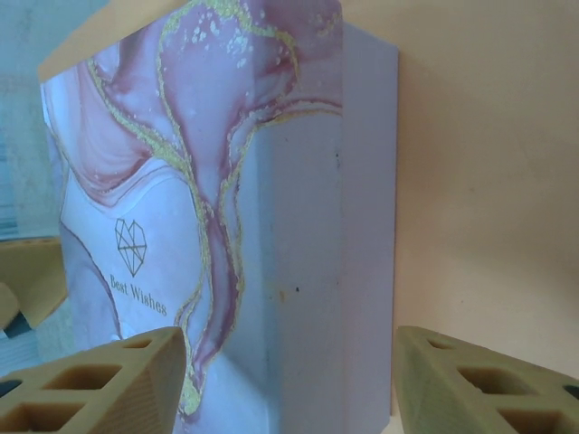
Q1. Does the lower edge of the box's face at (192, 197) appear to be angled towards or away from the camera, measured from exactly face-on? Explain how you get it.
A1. Normal (right, down, forward): x=-0.68, y=0.14, z=-0.72
Result: Away from the camera.

